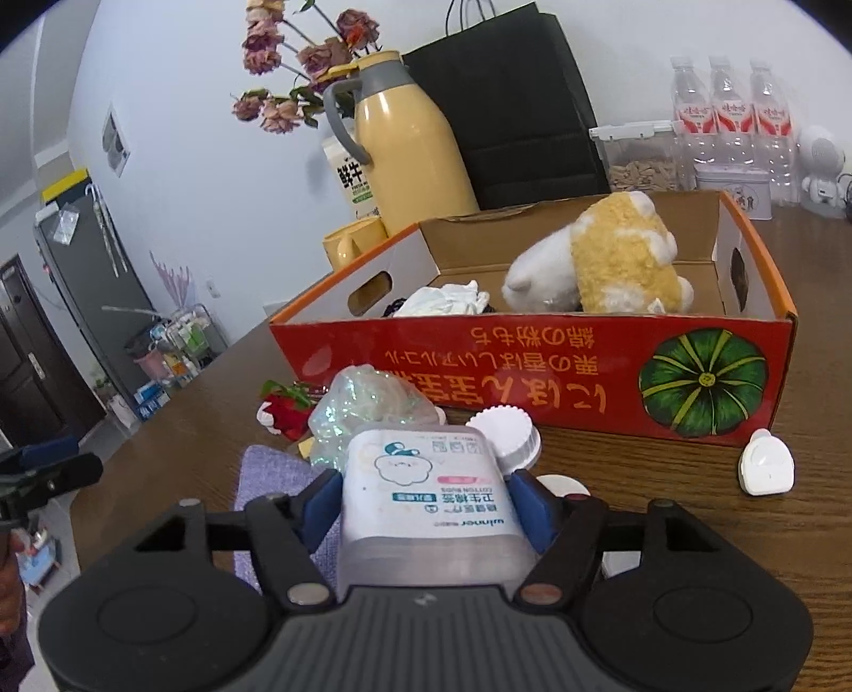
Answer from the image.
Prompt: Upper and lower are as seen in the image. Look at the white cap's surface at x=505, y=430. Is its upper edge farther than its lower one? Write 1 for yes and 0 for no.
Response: 1

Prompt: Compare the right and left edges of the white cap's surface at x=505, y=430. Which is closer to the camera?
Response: The right edge.

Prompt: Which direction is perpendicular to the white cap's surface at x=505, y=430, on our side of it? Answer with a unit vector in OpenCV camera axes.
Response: [-0.35, -0.79, -0.49]

